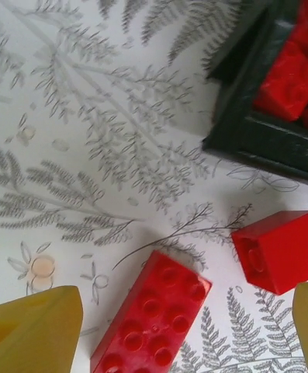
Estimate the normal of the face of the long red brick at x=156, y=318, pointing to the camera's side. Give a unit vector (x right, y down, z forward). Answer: [0.15, -0.13, -0.98]
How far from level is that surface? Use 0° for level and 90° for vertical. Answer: 3 degrees
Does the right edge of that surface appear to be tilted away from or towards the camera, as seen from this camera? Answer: away
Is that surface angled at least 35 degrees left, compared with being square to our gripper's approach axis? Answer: no
